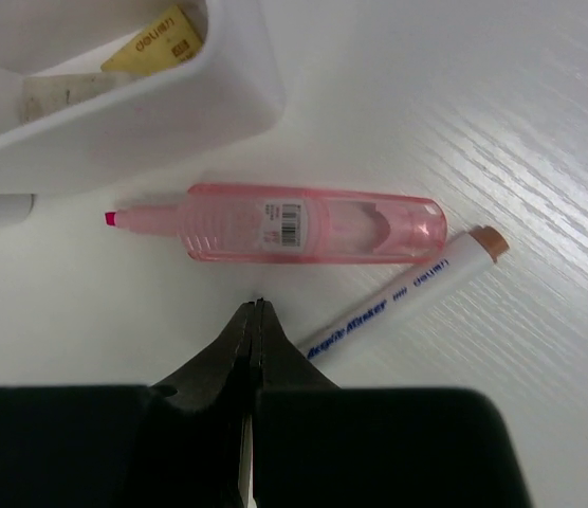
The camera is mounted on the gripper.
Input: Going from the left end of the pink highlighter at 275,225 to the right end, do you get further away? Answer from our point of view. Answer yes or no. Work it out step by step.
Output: Ends: right 446,230; left 106,221
Axis, left to right (right, down, forward): x=0.99, y=0.04, z=-0.11
Result: No
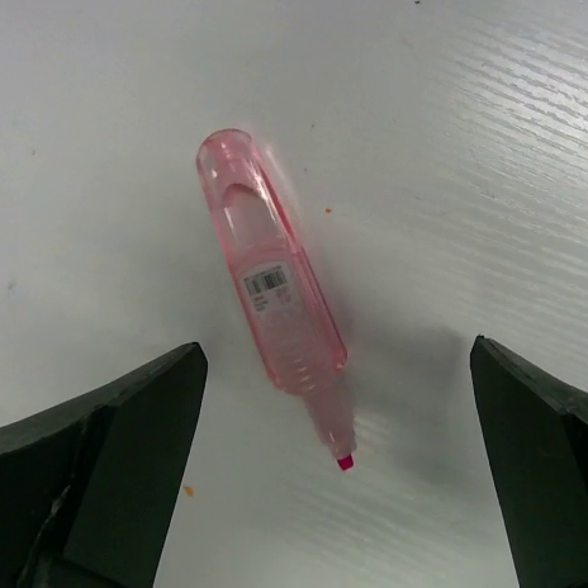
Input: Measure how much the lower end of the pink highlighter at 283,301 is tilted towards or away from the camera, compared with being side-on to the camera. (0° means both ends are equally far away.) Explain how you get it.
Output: Ends: lower 352,466; upper 212,133
Axis, upper to lower (right, down, forward): x=0.38, y=0.92, z=0.08
Result: 6° away from the camera
